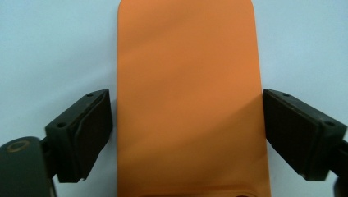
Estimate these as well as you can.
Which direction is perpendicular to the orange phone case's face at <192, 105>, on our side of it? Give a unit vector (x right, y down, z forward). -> (0.02, -0.07, -1.00)
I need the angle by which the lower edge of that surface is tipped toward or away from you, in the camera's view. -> toward me by 2 degrees
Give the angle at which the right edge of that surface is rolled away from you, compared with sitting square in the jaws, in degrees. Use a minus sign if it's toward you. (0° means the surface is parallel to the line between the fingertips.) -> 1
